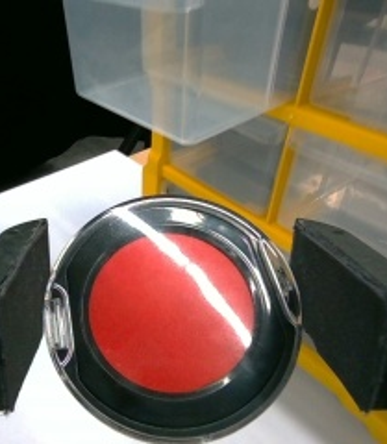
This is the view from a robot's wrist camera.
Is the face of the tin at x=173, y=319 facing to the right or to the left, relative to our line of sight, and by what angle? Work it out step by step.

Normal (right, down, forward): [0.09, -0.33, -0.94]
Result: 2° right.

